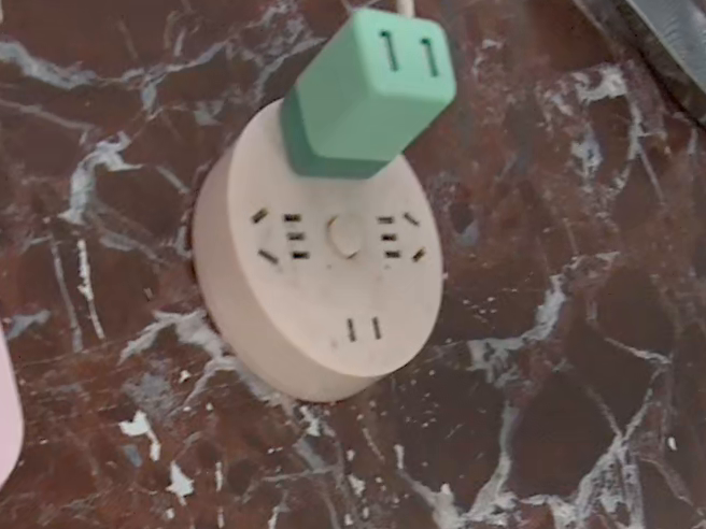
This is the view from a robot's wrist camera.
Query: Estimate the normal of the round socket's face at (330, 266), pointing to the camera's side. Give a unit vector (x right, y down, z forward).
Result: [0.60, -0.41, -0.69]
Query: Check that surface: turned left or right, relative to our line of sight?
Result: right
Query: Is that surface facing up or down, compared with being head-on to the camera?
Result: up
